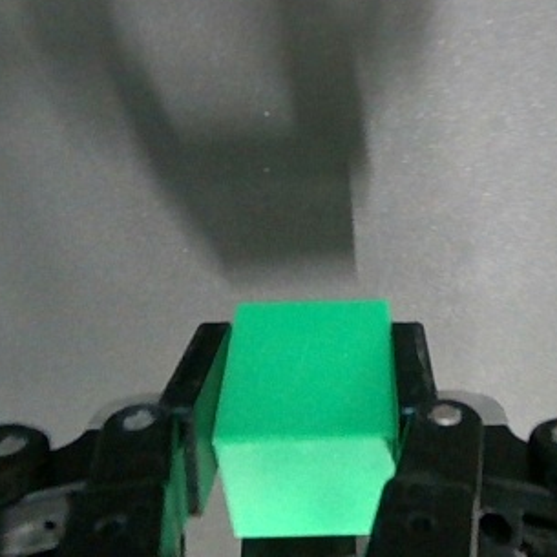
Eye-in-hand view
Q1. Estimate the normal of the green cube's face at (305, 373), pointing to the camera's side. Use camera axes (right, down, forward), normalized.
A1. x=-0.08, y=-0.71, z=-0.70

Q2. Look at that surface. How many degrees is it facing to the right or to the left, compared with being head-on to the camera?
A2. 4 degrees left

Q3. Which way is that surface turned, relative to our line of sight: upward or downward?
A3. up

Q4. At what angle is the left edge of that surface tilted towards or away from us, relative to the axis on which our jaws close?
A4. 1 degree towards

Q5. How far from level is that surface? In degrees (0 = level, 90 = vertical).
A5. 89 degrees

